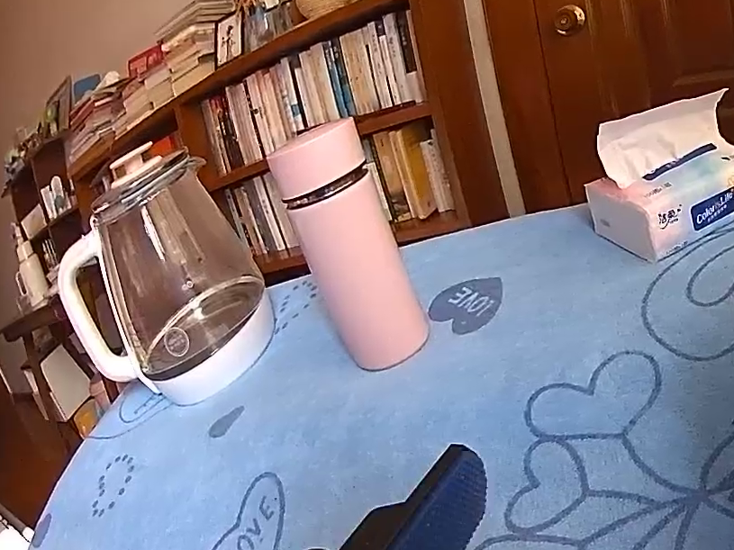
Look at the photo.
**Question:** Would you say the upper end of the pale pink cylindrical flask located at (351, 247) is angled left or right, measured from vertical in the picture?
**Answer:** Left

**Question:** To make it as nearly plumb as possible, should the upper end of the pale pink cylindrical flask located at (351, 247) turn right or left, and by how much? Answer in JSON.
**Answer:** {"turn": "none", "degrees": 0}

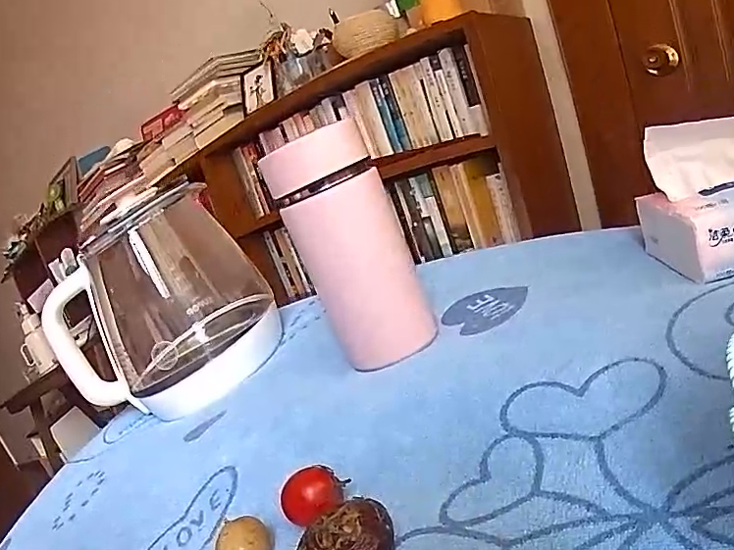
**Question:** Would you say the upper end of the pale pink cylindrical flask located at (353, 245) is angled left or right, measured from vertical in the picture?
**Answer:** Left

